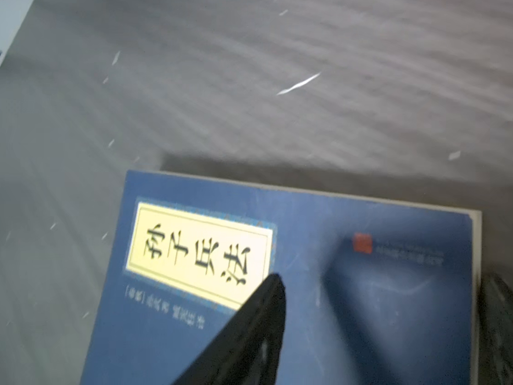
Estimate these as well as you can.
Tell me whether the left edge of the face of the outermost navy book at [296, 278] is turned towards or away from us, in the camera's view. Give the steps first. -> Normal (right, down, forward): [-0.72, -0.03, -0.69]
Result: Away.
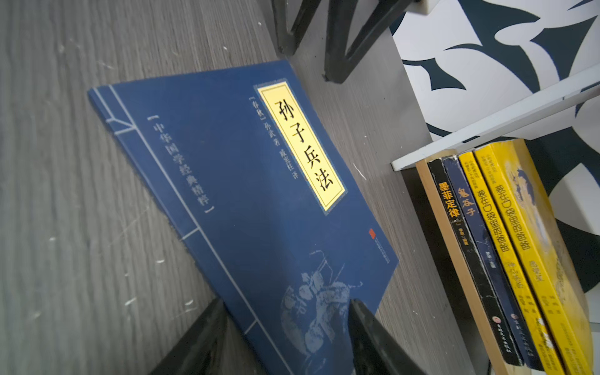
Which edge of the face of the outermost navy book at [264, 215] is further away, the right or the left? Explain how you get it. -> Normal (right, down, forward): [0.62, -0.31, -0.72]
Result: Right.
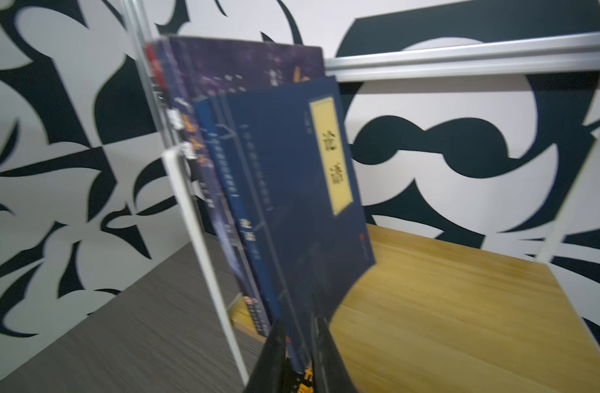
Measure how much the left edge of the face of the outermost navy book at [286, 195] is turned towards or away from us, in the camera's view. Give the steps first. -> Normal (right, down, forward): [0.72, 0.02, -0.69]
Result: 43 deg towards.
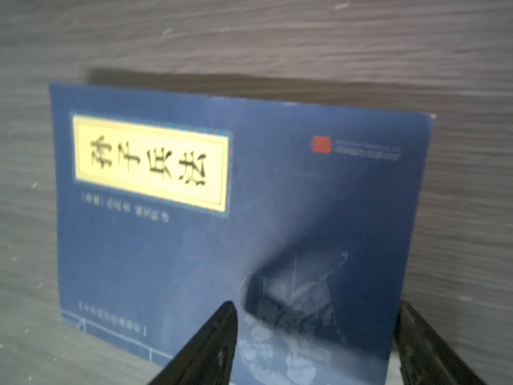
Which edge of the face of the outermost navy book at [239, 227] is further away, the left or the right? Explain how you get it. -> Normal (right, down, forward): [-0.48, 0.13, -0.87]
Result: Left.
